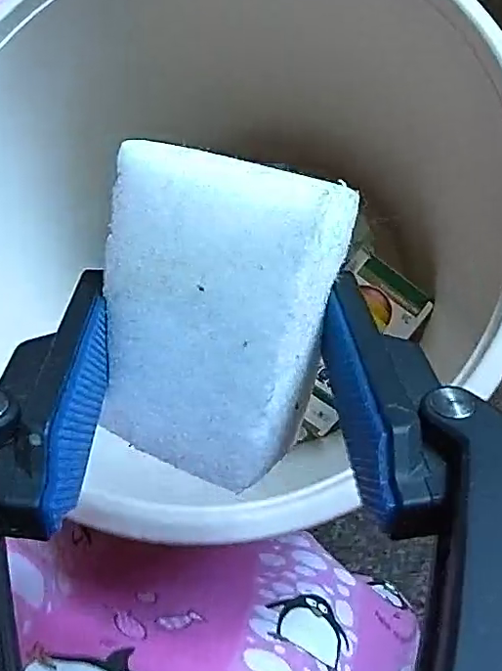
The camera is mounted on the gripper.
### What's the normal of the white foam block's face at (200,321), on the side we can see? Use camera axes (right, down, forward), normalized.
(-0.33, 0.24, -0.91)

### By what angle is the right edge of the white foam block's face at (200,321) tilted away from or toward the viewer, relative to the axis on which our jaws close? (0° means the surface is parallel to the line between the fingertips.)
toward by 23°

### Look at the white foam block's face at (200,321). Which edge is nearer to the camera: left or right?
right

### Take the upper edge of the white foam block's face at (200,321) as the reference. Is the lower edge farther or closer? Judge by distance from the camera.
farther

